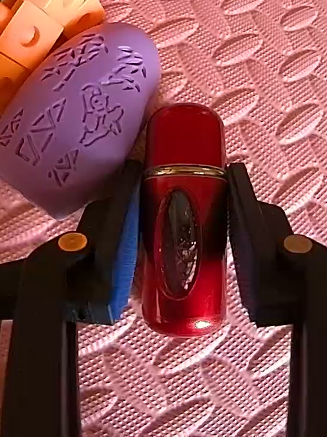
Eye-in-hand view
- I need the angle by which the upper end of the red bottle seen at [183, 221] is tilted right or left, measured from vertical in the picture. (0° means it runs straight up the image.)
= 3° right
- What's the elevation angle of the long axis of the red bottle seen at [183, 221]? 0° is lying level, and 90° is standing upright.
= 6°
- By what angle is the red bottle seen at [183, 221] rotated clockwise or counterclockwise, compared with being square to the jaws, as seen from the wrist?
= 4° clockwise
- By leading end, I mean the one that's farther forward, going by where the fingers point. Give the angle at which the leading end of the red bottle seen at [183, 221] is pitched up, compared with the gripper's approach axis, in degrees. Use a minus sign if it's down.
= 49
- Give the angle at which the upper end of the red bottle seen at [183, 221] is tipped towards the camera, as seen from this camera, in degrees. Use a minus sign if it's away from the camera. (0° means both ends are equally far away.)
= -4
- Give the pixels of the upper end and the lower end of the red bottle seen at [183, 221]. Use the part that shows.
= [189, 103] and [177, 336]
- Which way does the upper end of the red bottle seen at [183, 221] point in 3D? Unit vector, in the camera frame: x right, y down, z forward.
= (0.06, -1.00, 0.06)
